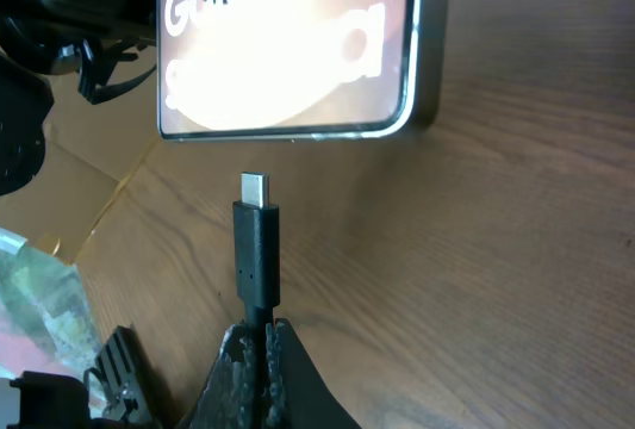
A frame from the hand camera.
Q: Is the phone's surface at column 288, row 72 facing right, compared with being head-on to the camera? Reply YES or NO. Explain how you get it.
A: Normal (right, down, forward): [-0.61, 0.07, -0.79]
Result: NO
